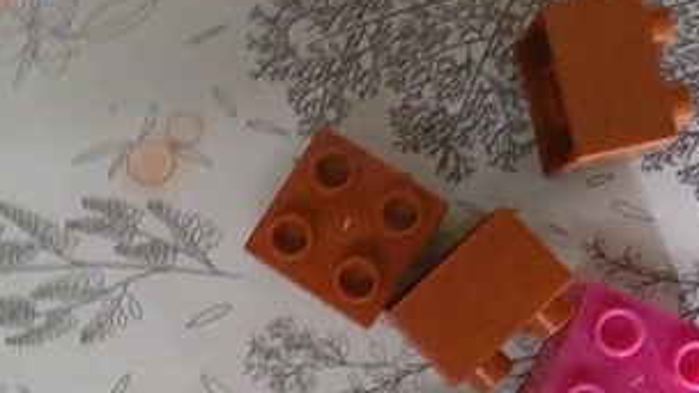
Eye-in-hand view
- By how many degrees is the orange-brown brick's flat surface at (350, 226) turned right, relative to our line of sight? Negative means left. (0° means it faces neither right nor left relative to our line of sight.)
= -3
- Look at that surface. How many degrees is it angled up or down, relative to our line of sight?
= 0 degrees
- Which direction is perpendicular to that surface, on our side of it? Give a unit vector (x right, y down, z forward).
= (-0.06, -0.04, -1.00)
